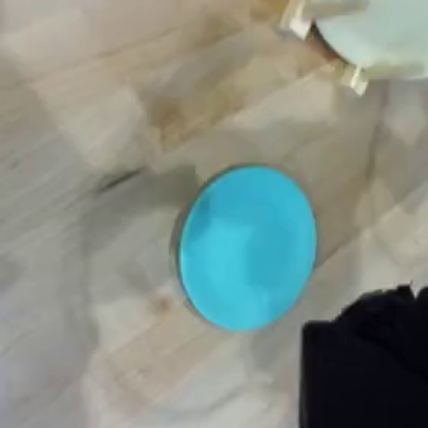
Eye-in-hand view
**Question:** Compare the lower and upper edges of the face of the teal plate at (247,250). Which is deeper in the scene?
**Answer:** lower

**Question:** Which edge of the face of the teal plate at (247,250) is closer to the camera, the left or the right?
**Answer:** left

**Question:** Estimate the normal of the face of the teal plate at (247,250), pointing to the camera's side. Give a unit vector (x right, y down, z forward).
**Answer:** [0.51, 0.12, -0.85]

